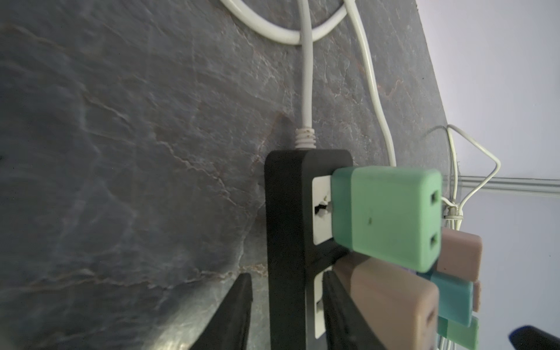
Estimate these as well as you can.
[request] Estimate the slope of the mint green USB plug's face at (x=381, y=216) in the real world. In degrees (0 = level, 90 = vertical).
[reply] 87 degrees
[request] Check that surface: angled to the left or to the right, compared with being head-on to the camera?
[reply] left
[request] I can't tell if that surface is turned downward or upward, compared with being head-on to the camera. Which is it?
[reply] down
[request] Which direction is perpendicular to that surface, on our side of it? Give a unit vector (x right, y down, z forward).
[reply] (-0.73, 0.11, -0.67)
